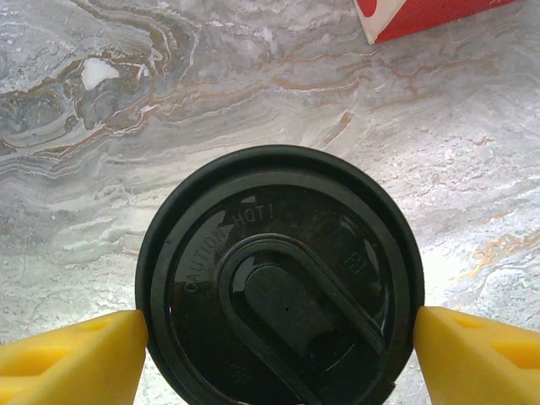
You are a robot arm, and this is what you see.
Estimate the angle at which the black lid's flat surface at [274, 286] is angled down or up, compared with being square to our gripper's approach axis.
Up by 28 degrees.

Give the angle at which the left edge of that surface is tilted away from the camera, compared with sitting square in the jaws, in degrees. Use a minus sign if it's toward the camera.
1

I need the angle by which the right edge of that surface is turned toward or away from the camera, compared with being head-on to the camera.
Toward by 2 degrees.

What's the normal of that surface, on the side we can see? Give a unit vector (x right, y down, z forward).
x=-0.04, y=-0.04, z=-1.00

